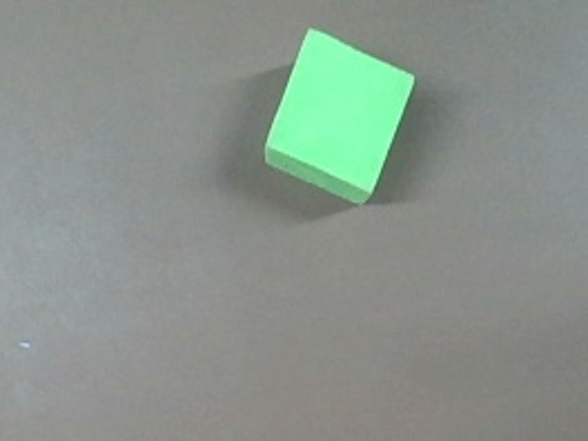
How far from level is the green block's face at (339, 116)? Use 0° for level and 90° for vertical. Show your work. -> Normal (right, down, forward): (0.02, -0.10, -0.99)
Up: (0.00, -0.08, -1.00)
Result: 2 deg
